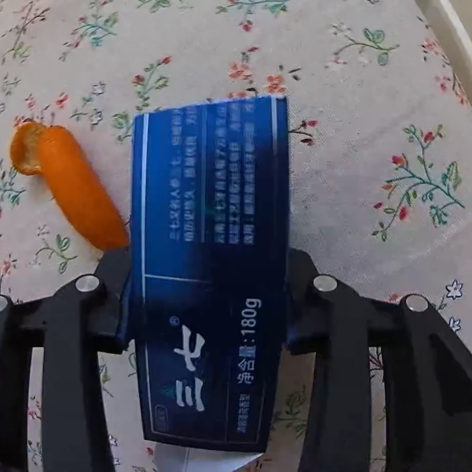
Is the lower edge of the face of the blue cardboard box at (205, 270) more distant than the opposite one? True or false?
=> true
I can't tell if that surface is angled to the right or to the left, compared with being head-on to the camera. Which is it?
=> to the left
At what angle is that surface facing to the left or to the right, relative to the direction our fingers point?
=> to the left by 12°
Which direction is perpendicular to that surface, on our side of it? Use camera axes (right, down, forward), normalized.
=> [-0.10, 0.12, -0.99]
